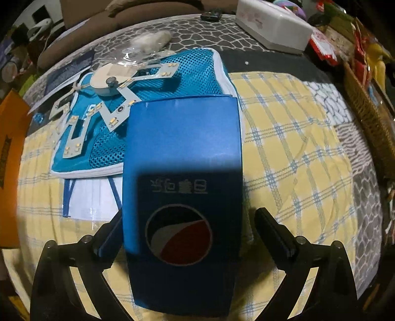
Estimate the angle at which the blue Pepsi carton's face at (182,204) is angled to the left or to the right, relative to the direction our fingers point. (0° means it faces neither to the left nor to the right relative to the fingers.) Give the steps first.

Normal (right, down, forward): x=-0.08, y=-0.21, z=-0.98
Fingers: x=-0.03, y=-0.23, z=0.97
Result: 7 degrees to the left.

